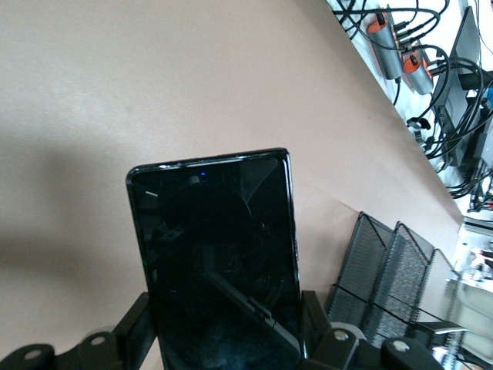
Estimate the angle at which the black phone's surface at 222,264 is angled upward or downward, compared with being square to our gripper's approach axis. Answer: 5 deg down
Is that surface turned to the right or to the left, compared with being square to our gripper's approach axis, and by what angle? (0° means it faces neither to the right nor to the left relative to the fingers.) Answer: 4 deg right
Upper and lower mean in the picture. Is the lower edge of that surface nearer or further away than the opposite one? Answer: further away
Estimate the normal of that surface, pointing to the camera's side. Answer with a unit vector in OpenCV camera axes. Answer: [0.07, 0.15, -0.99]
